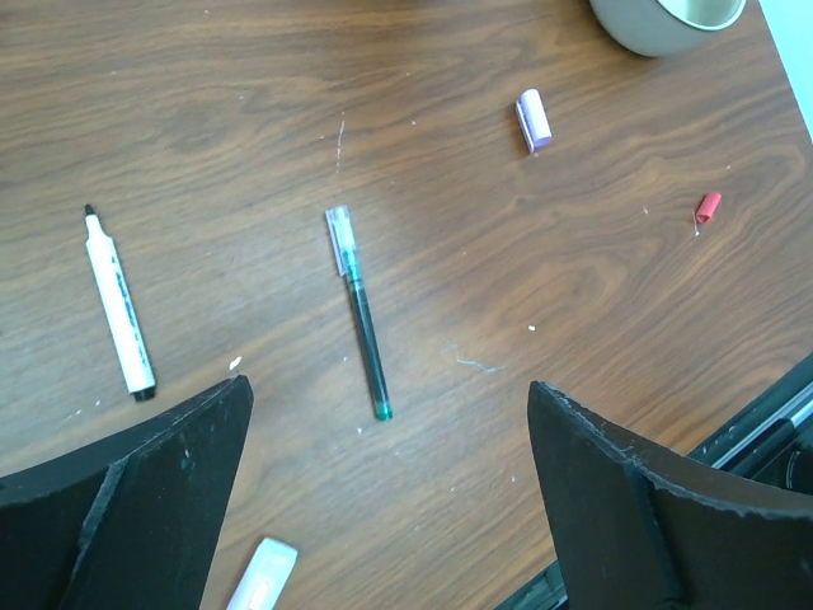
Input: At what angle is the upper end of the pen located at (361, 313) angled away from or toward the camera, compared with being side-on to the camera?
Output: 2 degrees away
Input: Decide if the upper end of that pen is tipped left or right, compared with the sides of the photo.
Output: left
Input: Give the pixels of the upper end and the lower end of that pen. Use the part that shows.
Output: (335, 207) and (386, 420)
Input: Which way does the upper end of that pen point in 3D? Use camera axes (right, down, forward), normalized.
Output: [-0.23, -0.97, 0.04]
